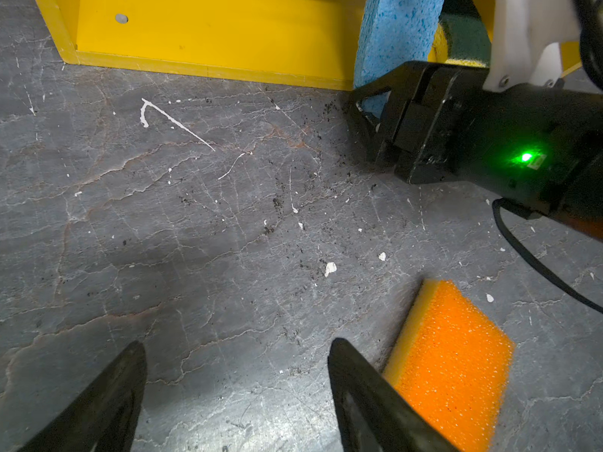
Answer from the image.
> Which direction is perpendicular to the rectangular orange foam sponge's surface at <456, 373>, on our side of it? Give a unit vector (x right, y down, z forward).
(0.43, -0.28, -0.86)
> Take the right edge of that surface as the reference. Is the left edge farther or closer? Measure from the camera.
closer
